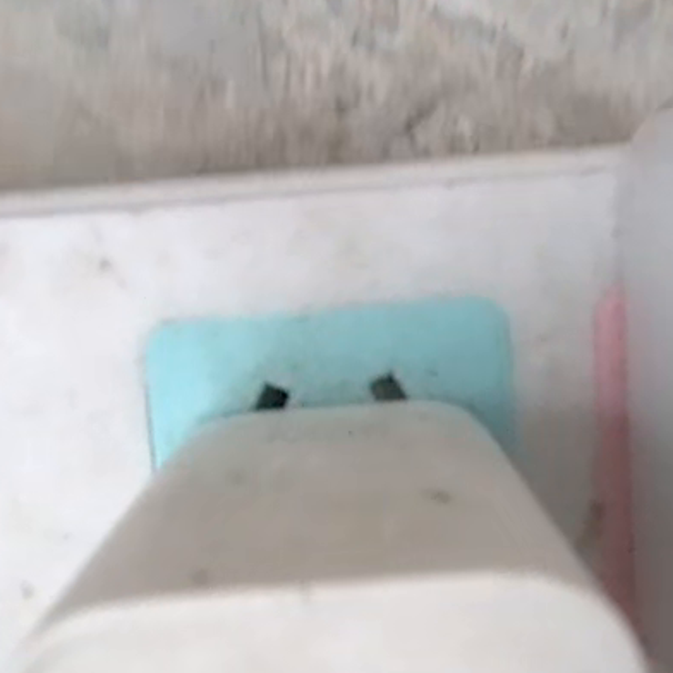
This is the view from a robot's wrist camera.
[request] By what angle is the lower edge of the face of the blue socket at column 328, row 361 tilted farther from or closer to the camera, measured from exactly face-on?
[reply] Farther by 6°.
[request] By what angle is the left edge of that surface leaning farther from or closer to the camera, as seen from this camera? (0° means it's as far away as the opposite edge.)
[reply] Farther by 1°.
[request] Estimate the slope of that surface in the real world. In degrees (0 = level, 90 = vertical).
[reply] 1°.
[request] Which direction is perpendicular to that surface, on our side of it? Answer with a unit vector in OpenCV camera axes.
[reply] (-0.02, 0.08, -1.00)
